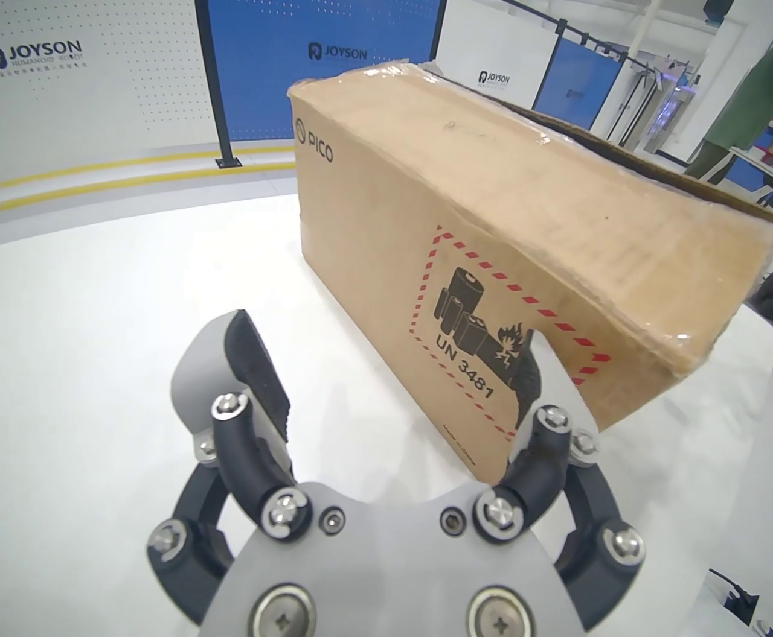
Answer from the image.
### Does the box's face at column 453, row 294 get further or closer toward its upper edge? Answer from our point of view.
Closer.

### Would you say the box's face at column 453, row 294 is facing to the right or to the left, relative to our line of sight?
Left.

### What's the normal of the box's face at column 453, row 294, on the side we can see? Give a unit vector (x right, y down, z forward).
x=-0.80, y=0.36, z=-0.48

